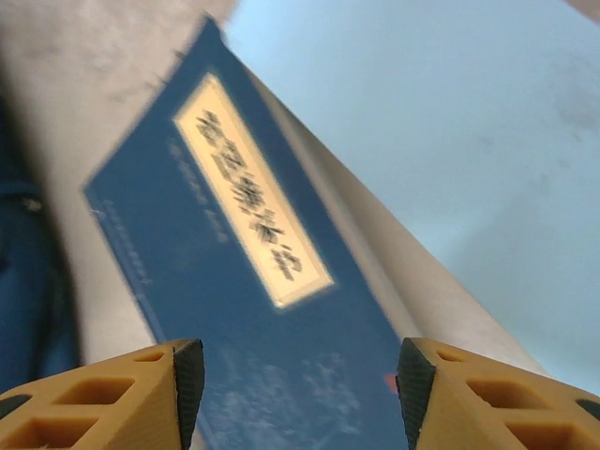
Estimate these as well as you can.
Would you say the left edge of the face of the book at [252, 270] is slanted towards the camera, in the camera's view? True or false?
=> False.
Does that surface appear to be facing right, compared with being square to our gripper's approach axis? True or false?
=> False.
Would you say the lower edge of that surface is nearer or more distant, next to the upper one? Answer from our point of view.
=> More distant.
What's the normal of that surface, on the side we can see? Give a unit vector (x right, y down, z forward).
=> [-0.50, 0.17, -0.85]
